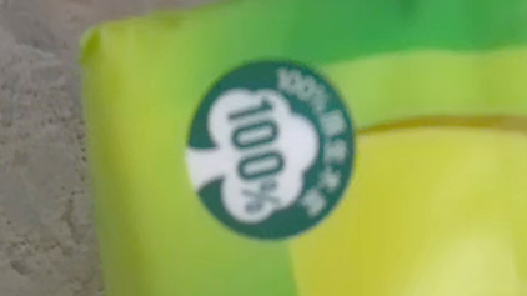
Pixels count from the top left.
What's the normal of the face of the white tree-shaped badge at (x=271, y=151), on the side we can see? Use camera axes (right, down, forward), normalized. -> x=0.00, y=-0.13, z=-0.99
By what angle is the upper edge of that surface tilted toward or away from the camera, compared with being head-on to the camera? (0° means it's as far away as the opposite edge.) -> 7° away
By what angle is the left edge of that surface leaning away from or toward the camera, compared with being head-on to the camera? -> 0°
